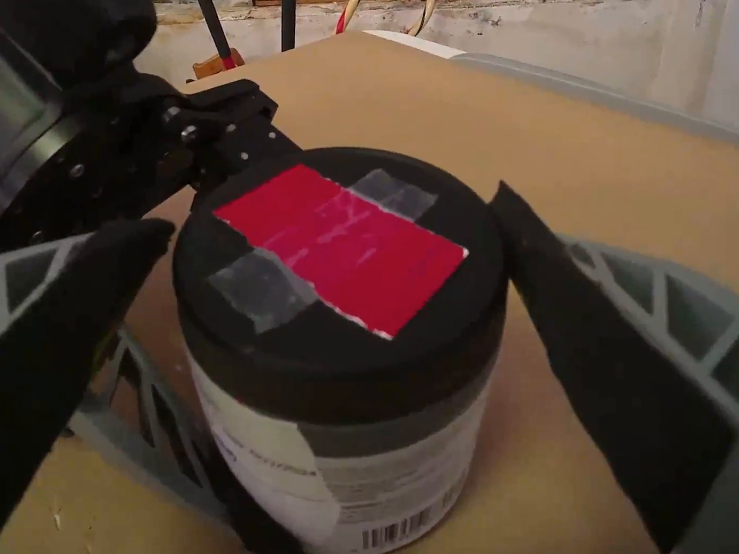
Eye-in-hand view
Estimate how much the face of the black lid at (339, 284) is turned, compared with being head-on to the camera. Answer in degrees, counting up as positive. 37
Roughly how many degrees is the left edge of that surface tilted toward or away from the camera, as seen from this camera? 1 degree toward the camera
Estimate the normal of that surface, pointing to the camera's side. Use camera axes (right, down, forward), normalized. x=0.04, y=-0.61, z=-0.79
